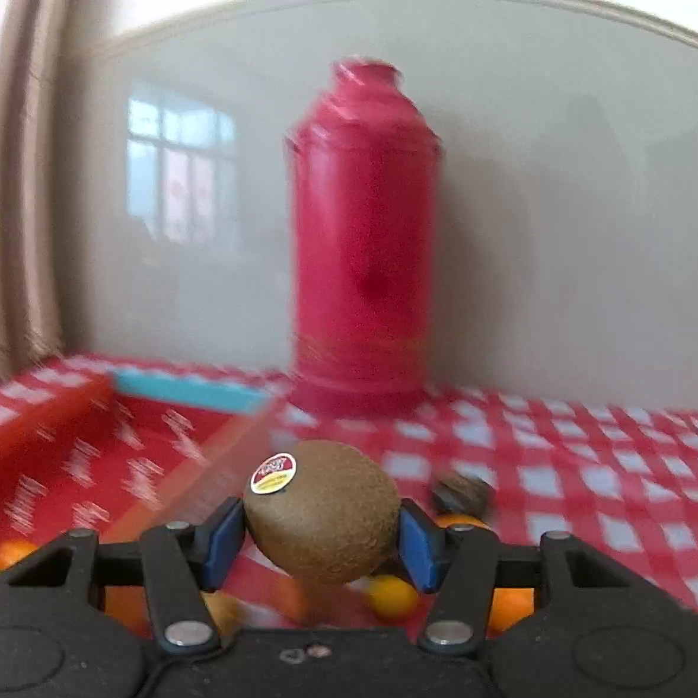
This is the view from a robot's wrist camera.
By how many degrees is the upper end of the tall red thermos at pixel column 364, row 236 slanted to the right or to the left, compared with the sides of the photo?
0°
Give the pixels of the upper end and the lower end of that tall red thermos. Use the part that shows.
column 362, row 59 and column 360, row 418
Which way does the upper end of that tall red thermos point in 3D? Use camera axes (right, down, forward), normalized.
(0.02, -0.96, -0.27)
